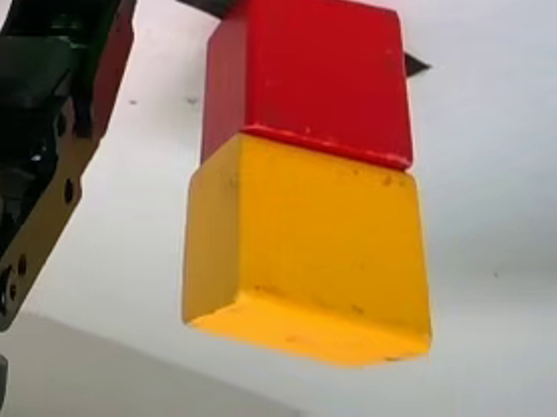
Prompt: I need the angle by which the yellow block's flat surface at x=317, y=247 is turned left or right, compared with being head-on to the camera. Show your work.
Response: Normal (right, down, forward): (0.39, -0.26, -0.89)
Result: 26° right

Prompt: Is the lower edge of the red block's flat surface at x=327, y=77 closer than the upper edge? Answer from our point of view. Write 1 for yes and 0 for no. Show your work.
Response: Normal (right, down, forward): (0.37, -0.26, -0.89)
Result: 1

